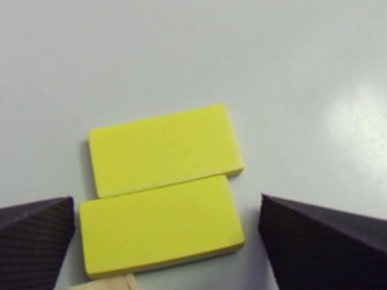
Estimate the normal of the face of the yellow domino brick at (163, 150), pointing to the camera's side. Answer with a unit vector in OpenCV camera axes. (0.05, -0.33, -0.94)
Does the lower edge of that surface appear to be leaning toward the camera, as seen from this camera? Yes
